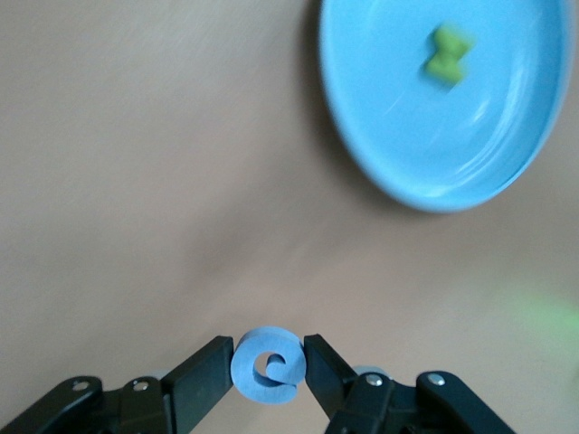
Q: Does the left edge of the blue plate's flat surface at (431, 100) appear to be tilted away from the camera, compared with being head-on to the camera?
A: Nope.
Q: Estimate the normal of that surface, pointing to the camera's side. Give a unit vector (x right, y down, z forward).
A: x=0.36, y=0.11, z=-0.93
